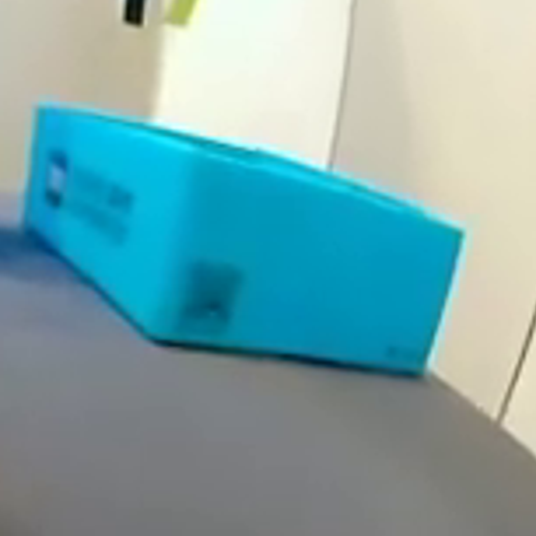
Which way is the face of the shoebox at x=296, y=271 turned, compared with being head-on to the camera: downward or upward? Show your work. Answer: Normal (right, down, forward): x=0.54, y=0.30, z=-0.78
Result: Down
